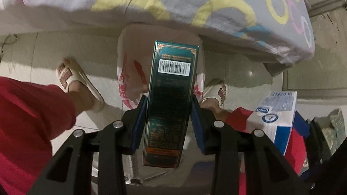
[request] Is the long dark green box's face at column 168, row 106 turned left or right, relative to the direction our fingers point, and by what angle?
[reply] 1° right
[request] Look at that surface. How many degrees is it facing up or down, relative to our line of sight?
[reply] 13° down
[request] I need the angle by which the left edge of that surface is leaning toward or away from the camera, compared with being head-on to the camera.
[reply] 2° toward
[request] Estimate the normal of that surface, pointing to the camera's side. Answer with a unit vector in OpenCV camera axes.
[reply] x=0.07, y=0.17, z=-0.98
